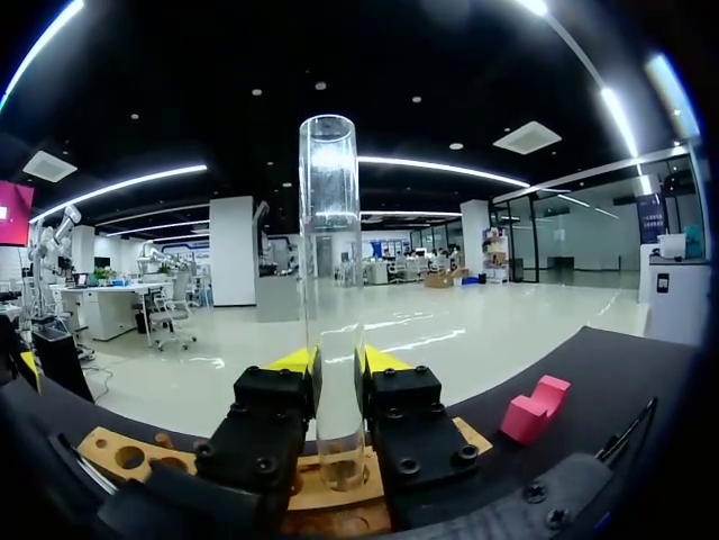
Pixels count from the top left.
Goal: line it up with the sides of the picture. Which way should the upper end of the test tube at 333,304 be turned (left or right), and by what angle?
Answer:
Turn it 2° right.
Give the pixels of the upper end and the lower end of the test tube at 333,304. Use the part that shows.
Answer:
328,115 and 344,490
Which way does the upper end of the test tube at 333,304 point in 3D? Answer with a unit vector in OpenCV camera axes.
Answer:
(-0.04, -1.00, 0.03)
